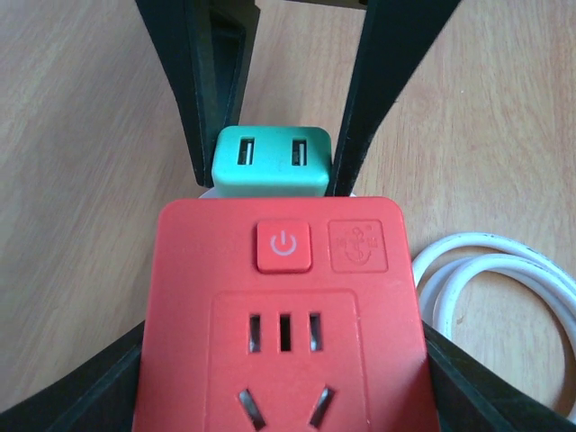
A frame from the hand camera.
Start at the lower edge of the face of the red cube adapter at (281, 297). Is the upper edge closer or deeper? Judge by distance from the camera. deeper
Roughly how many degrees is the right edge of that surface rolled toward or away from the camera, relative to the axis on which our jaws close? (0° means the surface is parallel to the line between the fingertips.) 2° away
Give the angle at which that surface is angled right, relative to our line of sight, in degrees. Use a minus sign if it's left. 1
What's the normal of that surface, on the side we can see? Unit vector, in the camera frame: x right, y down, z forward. (0.04, -0.39, -0.92)
